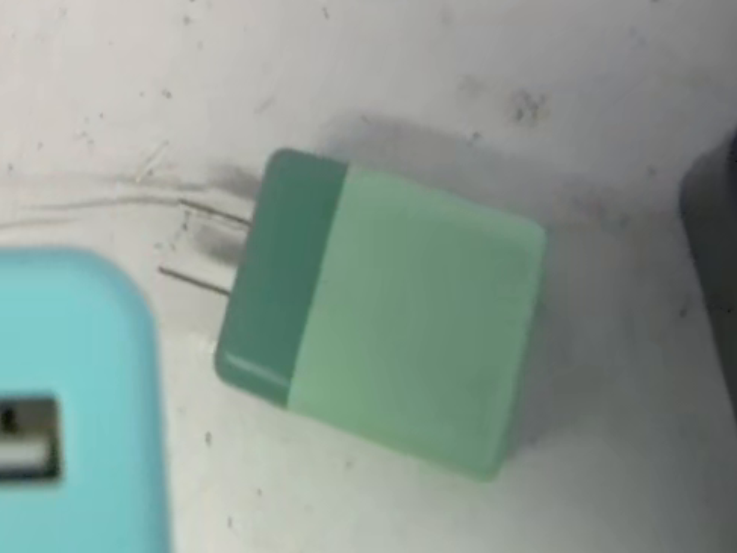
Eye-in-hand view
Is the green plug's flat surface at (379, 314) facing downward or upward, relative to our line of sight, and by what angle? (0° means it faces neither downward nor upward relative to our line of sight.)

5 degrees up

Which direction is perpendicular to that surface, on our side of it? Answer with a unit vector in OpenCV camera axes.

(0.01, -0.12, -0.99)

